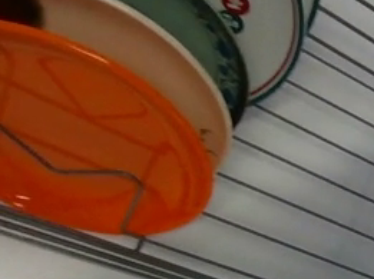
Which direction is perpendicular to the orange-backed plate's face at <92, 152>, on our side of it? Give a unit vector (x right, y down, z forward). x=-0.15, y=0.59, z=-0.79
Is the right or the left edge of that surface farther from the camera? The left edge.
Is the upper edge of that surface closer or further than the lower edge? Closer.
